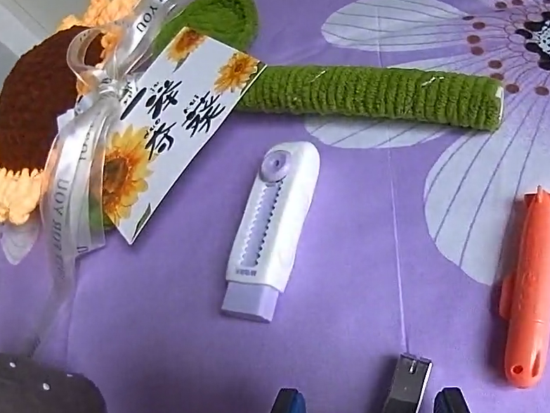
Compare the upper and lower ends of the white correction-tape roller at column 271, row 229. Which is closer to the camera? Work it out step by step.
Ends: lower column 246, row 320; upper column 299, row 139
Axis, upper to lower (right, down, forward): (-0.27, 0.90, -0.34)
Result: The lower end.
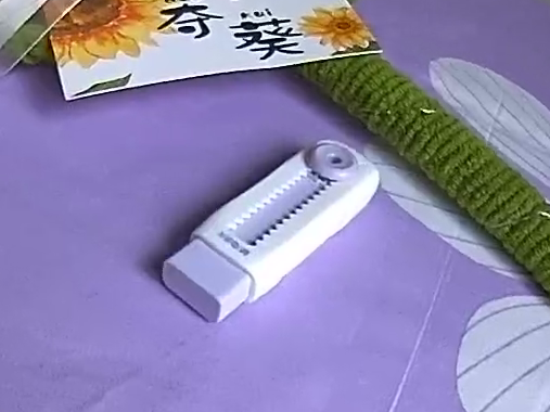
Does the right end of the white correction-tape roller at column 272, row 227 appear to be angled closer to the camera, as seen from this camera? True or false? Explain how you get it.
Ends: right column 362, row 150; left column 182, row 305
Axis, left to right (right, down, forward): (0.62, -0.52, 0.59)
Result: False.
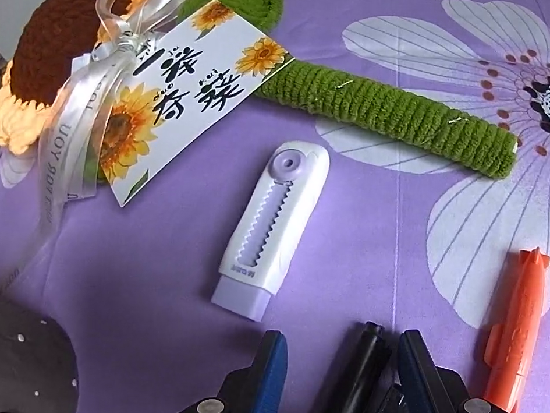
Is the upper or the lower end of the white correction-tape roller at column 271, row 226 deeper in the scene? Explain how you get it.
Ends: upper column 310, row 141; lower column 235, row 313
Axis, lower to upper (right, down, forward): (0.39, -0.87, 0.30)
Result: The upper end.
